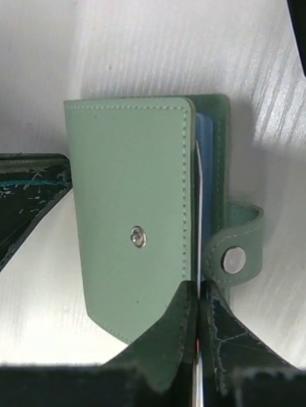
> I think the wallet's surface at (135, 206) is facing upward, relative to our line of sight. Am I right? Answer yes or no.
No
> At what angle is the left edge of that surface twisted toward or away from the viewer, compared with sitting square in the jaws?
43 degrees away from the viewer
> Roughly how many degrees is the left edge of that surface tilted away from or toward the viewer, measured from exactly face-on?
53 degrees away from the viewer
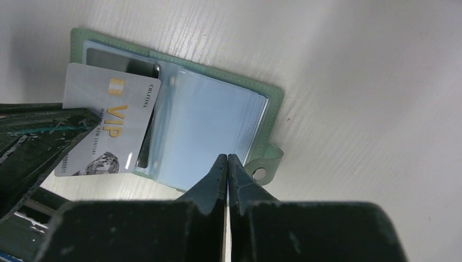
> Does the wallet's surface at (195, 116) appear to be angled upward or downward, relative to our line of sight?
Downward
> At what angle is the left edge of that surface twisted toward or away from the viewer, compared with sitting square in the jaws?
7 degrees away from the viewer
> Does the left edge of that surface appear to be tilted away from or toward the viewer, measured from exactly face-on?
Away from the viewer
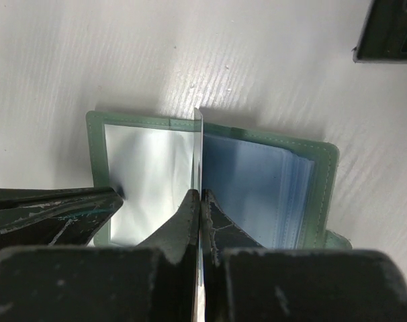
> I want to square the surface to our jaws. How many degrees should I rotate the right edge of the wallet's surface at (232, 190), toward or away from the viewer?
Turn it 17 degrees away from the viewer
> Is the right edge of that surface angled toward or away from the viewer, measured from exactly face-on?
Toward the viewer
